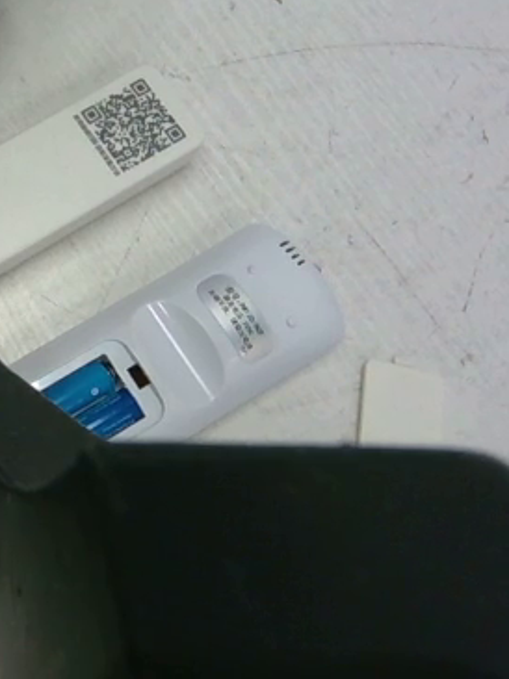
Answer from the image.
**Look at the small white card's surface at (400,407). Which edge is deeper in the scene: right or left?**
right

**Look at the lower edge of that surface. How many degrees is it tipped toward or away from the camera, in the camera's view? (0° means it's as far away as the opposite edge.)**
7° toward

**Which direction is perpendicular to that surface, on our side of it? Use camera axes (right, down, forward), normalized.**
[0.36, -0.17, -0.92]

